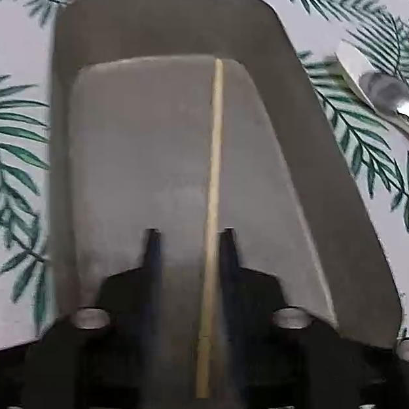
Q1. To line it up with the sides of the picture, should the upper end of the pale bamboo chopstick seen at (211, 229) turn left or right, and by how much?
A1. turn it 3° left

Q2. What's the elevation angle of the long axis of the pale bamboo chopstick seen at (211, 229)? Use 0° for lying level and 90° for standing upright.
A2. 0°

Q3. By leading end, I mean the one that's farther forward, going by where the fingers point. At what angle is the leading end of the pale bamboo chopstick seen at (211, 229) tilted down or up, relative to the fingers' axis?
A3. 40° up

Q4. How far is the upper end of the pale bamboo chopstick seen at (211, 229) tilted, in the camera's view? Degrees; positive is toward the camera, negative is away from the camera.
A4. -27

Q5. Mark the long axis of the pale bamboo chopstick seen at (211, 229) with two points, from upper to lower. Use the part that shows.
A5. (218, 58) and (201, 398)

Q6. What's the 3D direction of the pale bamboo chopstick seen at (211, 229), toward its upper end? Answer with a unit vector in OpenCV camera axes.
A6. [0.05, -0.90, 0.44]

